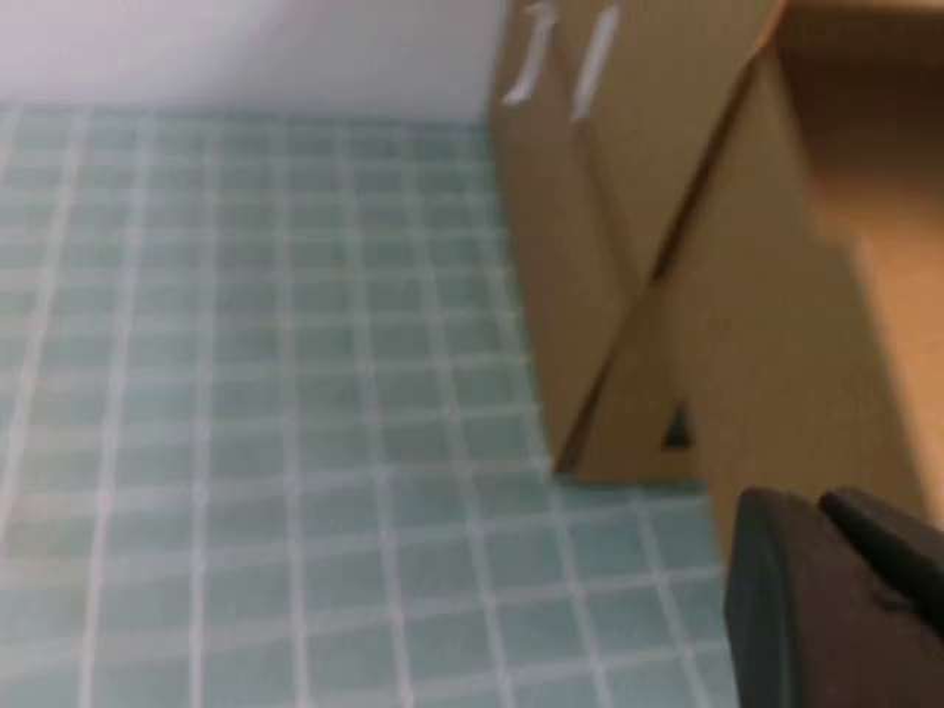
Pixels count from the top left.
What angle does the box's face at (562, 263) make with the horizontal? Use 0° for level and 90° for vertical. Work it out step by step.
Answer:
Normal (right, down, forward): [-0.98, -0.04, -0.20]
Up: [0.14, -0.65, -0.75]
Result: 88°
